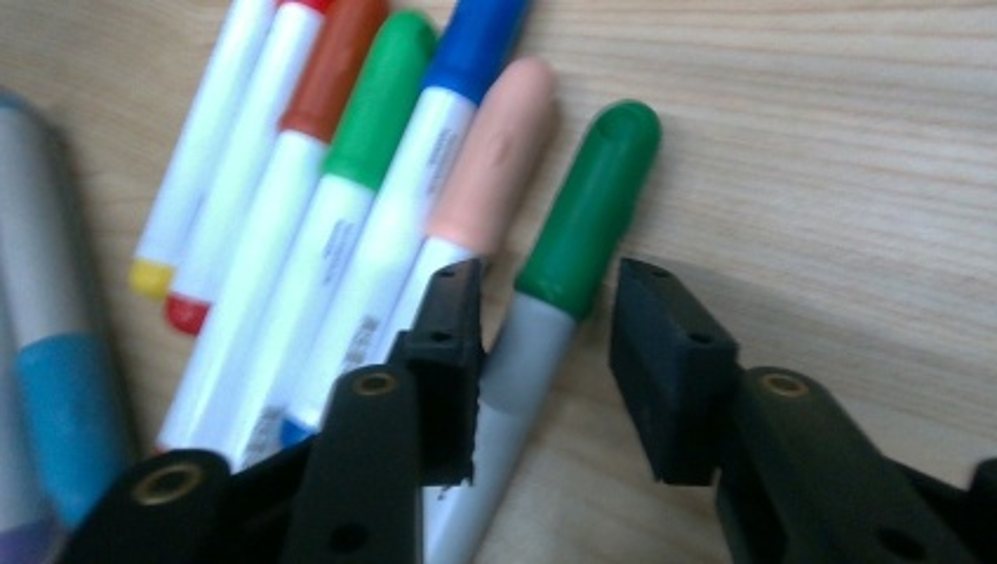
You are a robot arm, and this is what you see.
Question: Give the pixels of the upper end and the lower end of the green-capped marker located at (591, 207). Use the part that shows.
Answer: (639, 102) and (547, 304)

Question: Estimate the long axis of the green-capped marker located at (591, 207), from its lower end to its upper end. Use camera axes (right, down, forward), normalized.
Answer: [0.42, -0.90, 0.07]

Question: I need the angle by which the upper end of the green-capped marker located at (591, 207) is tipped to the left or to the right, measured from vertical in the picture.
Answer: 24 degrees right

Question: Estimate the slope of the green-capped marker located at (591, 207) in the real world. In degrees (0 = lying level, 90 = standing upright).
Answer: 0 degrees

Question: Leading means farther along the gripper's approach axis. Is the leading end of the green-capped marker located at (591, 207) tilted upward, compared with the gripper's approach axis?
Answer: yep

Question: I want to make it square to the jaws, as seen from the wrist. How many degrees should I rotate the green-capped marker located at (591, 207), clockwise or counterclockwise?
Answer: turn it 26 degrees CCW

